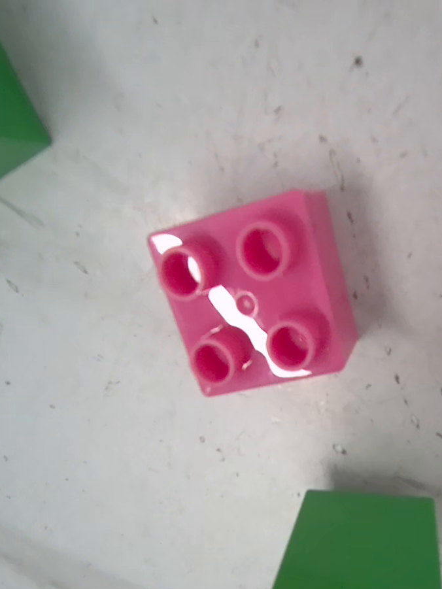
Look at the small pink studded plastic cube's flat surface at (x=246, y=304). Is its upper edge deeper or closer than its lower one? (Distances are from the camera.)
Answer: Closer.
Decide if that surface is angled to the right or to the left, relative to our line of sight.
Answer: To the left.
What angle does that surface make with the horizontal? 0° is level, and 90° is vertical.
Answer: 0°.
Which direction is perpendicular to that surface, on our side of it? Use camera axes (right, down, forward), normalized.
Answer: [-0.43, 0.21, -0.88]
